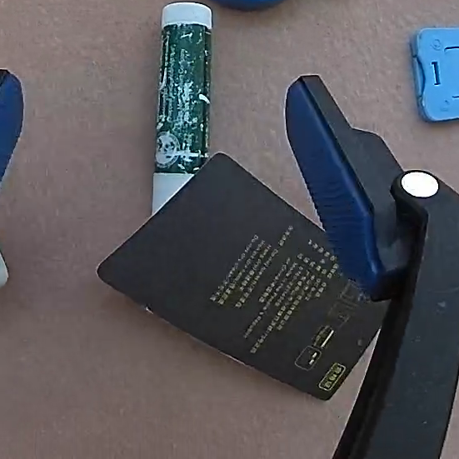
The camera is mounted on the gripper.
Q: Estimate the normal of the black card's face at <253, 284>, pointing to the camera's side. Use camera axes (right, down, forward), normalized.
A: x=0.45, y=0.14, z=-0.88
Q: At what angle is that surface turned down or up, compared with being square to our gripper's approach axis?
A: up by 38°
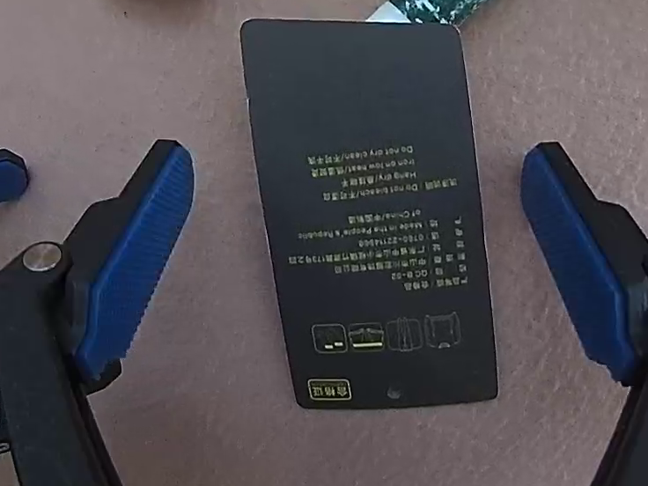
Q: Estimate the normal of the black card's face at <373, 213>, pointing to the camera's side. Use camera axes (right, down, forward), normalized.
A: x=-0.19, y=0.26, z=-0.95
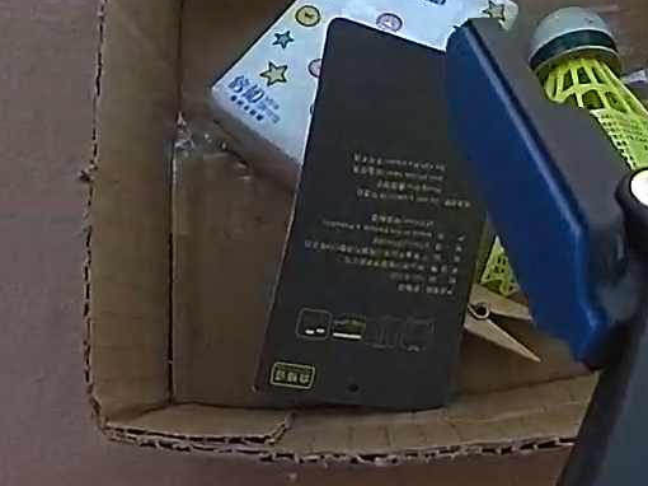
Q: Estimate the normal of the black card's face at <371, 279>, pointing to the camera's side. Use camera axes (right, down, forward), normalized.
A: x=0.18, y=0.08, z=-0.98
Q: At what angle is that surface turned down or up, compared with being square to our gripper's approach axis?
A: up by 41°
